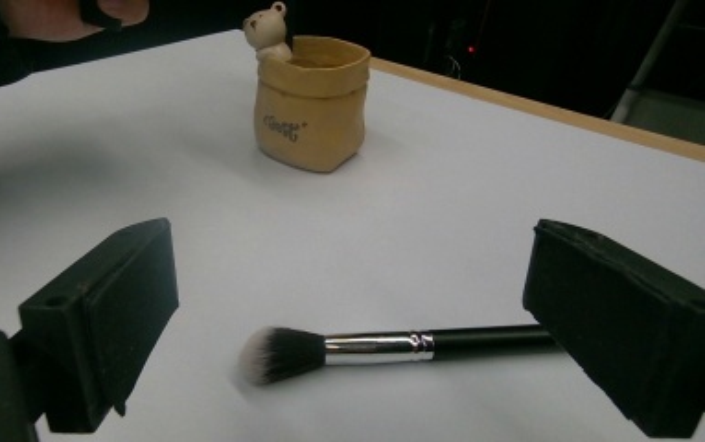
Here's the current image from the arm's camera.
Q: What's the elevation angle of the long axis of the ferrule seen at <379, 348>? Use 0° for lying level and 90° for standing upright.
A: 0 deg
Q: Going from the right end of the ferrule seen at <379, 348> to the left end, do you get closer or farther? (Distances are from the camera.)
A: Closer
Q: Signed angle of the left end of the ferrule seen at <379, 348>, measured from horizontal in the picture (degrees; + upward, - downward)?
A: -3
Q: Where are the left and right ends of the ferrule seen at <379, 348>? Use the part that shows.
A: <325, 351> and <434, 345>
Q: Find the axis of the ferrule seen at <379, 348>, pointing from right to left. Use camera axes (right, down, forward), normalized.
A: (-0.99, 0.04, -0.16)
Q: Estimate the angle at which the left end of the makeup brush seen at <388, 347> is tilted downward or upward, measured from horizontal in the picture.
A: 4 deg downward
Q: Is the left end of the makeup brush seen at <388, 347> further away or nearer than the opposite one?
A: Nearer
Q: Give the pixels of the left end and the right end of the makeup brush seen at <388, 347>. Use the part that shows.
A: <240, 357> and <553, 336>
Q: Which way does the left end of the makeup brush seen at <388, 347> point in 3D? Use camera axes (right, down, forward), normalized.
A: (-0.98, 0.04, -0.19)
